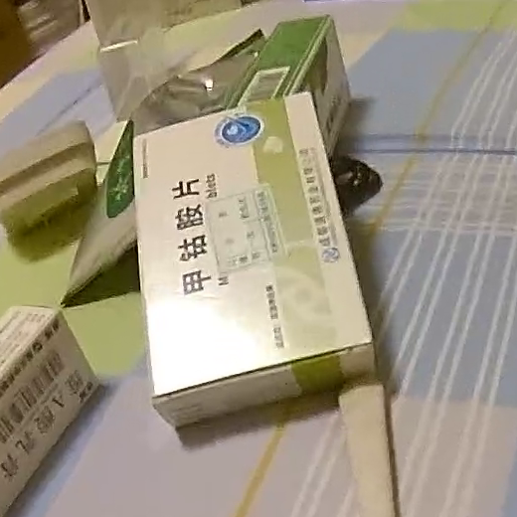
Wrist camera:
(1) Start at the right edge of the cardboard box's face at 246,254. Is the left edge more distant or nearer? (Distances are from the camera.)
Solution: more distant
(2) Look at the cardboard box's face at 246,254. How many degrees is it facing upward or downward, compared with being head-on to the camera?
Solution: up by 35 deg
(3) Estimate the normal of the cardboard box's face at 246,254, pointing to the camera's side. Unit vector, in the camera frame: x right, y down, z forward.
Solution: [-0.21, -0.56, -0.80]
